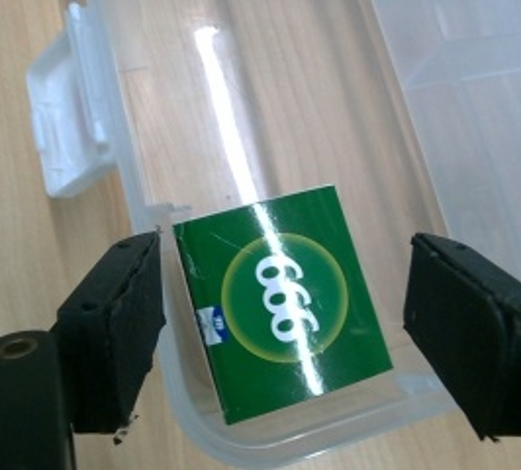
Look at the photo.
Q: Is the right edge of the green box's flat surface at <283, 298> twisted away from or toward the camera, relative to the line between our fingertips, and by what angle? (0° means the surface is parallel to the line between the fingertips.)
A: 6° away
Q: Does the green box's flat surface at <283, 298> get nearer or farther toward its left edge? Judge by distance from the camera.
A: nearer
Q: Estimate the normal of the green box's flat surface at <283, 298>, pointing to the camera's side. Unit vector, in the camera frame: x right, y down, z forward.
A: (0.14, -0.20, -0.97)
